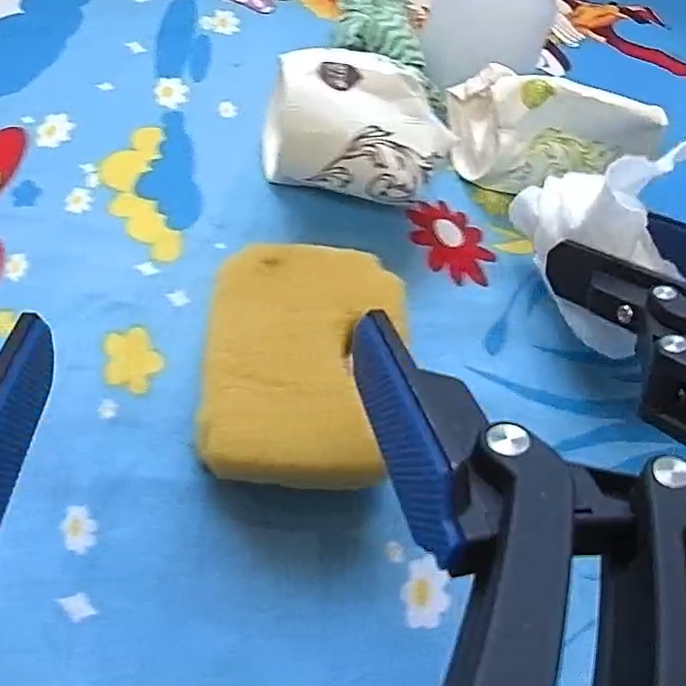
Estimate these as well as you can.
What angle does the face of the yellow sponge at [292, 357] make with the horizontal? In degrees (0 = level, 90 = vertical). 2°.
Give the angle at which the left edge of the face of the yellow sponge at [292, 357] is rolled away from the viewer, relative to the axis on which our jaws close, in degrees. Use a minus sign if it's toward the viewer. -1
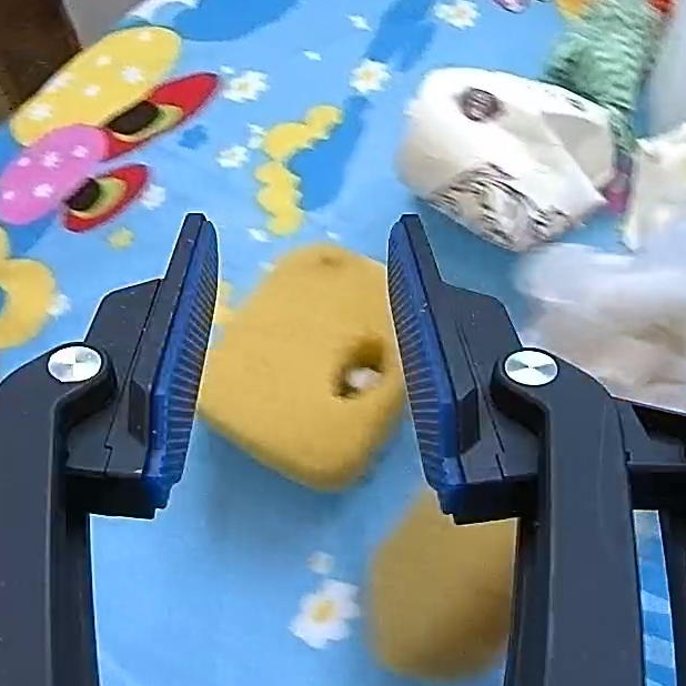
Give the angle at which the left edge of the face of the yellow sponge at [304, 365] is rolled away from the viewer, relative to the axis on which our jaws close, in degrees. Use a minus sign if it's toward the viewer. 3
